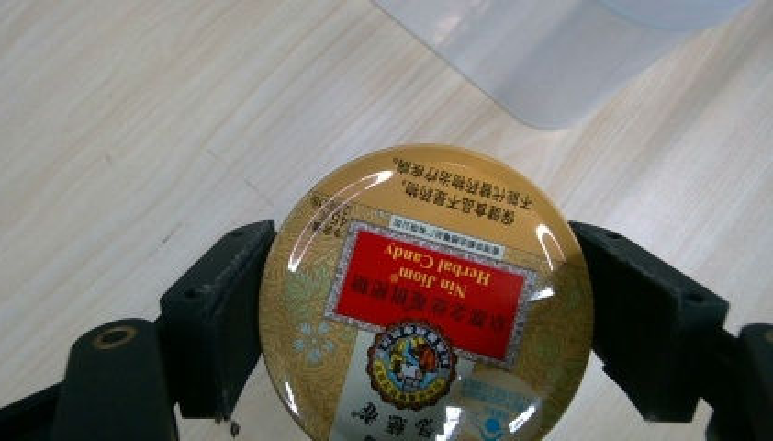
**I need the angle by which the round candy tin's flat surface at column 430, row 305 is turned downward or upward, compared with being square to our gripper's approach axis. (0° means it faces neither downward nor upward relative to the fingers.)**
Upward by 23 degrees.

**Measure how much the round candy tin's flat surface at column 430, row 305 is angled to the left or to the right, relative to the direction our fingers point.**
To the left by 1 degree.

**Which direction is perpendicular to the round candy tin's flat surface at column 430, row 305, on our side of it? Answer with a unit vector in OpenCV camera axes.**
(0.00, -0.10, -0.99)

